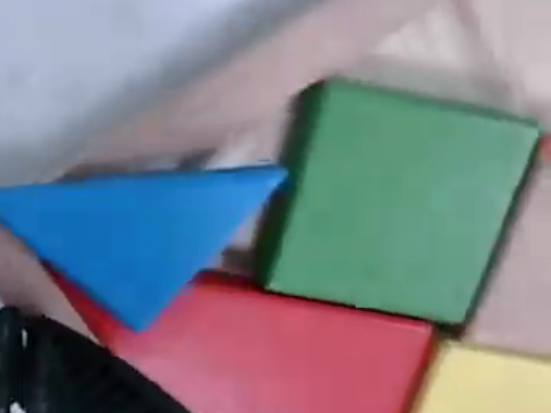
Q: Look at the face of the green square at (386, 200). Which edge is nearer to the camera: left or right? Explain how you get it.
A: Normal (right, down, forward): x=0.24, y=0.18, z=-0.95
Result: The left edge
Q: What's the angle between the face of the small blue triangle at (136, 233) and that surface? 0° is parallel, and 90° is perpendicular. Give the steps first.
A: Normal (right, down, forward): x=0.25, y=0.26, z=-0.93
Other normal: x=0.24, y=0.18, z=-0.95
Result: 5°
